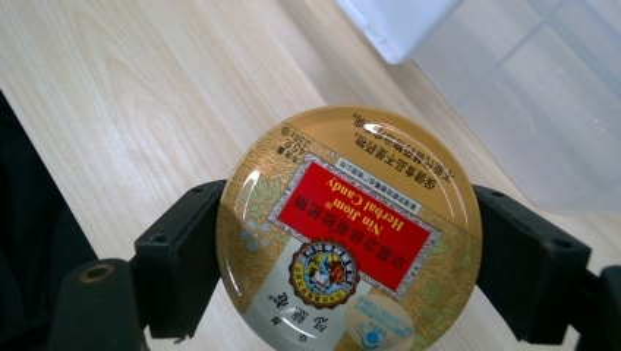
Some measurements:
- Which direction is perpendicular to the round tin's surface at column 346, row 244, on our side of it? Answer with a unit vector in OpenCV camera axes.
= x=-0.05, y=-0.06, z=-1.00
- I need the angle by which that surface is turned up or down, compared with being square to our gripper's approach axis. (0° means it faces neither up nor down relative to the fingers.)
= 22 deg up
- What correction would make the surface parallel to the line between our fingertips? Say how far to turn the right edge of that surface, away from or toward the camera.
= Turn it 3 deg away from the camera
